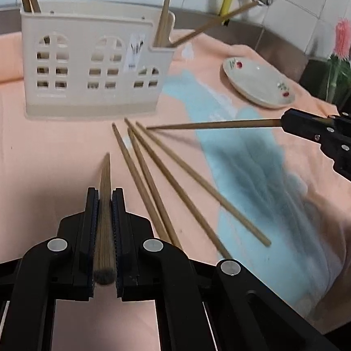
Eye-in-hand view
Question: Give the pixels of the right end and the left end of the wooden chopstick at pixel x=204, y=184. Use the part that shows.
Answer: x=269, y=245 and x=136, y=123

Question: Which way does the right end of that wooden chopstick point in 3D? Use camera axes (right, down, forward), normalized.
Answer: x=0.72, y=0.66, z=-0.21

